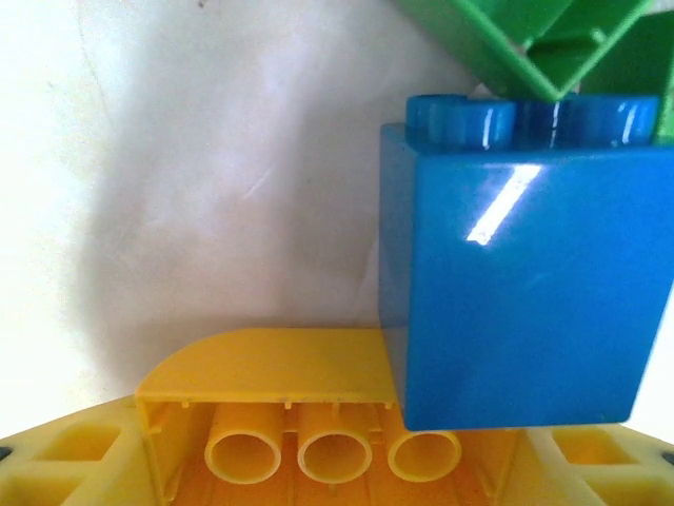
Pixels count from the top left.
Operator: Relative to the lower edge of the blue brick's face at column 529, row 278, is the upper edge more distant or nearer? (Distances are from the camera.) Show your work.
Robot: Normal (right, down, forward): (0.01, 0.37, -0.93)
Result: Nearer.
